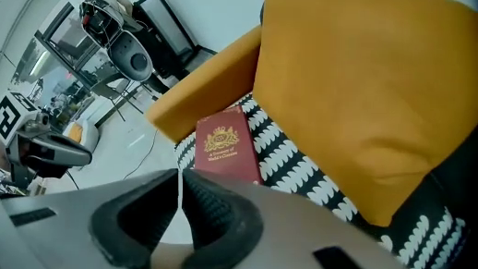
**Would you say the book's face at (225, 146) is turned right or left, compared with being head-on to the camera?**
Left.

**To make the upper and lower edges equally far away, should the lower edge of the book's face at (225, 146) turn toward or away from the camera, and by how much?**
Turn it 25° away from the camera.

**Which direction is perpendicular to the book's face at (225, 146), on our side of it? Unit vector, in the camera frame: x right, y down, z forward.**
x=-0.29, y=-0.45, z=-0.84

